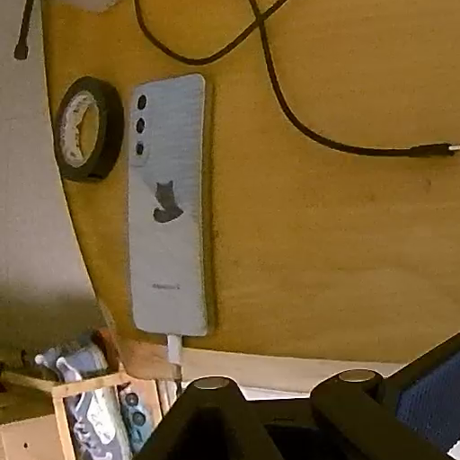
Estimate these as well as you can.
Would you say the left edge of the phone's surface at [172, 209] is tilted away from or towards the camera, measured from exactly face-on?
Away from the camera.
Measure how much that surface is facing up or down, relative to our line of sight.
2° up.
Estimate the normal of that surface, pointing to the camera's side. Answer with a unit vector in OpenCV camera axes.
[-0.64, 0.01, -0.77]
